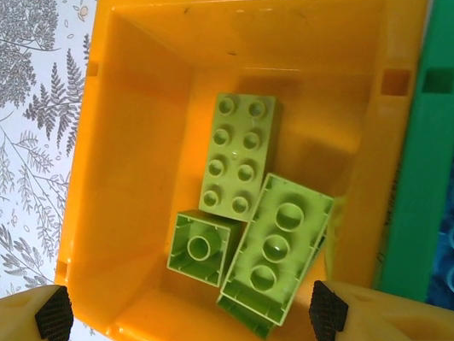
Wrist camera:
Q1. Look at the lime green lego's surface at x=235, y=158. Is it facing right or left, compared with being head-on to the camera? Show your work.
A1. Normal (right, down, forward): [-0.33, -0.04, -0.94]
Result: left

